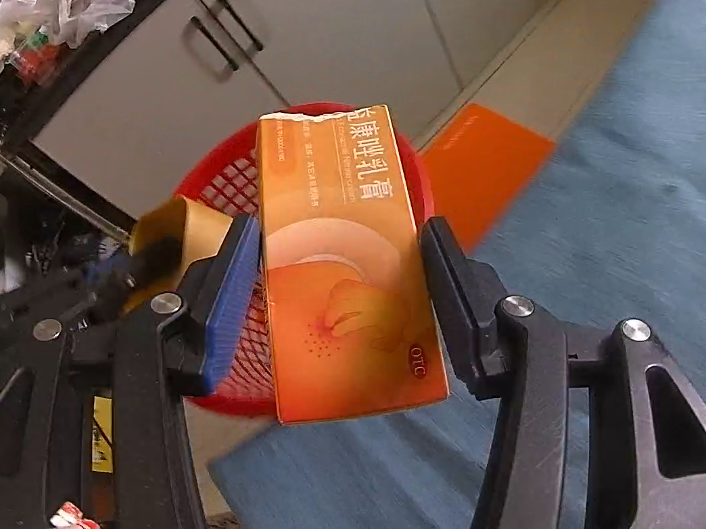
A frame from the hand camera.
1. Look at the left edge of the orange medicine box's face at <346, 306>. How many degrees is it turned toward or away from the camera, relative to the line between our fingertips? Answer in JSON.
{"direction": "away", "degrees": 5}
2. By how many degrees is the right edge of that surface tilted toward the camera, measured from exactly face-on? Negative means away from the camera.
3
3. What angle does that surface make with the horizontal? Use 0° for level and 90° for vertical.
24 degrees
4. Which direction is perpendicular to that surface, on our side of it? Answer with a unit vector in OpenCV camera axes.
x=-0.04, y=-0.22, z=-0.97
